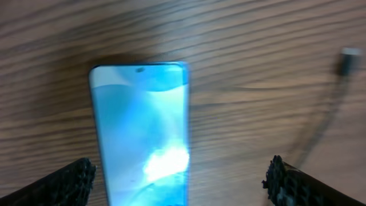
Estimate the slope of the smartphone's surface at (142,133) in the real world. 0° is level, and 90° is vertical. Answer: 1°
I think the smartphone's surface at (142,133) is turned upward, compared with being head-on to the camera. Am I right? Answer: no
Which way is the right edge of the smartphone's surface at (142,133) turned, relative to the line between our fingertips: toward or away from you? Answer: away
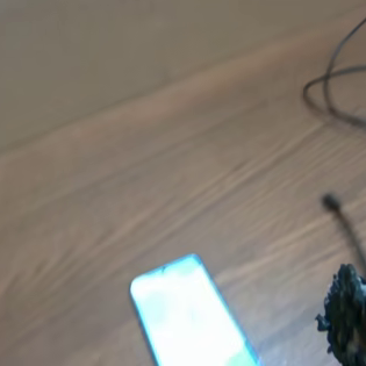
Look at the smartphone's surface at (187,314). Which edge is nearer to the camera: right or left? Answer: right
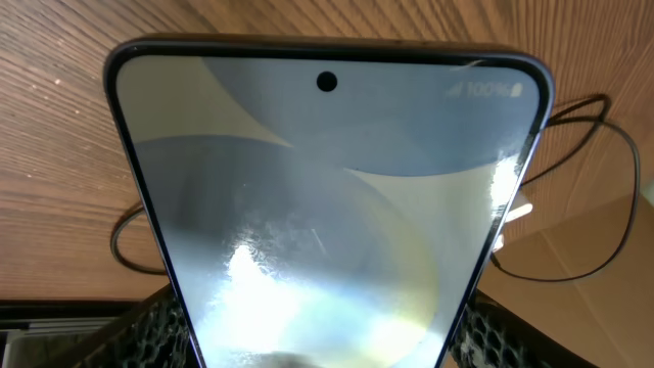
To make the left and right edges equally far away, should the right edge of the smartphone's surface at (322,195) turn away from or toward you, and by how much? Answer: turn it away from me by 3°
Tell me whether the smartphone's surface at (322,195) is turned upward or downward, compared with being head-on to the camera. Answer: down
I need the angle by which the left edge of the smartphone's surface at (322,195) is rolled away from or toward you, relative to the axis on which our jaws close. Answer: away by 2°
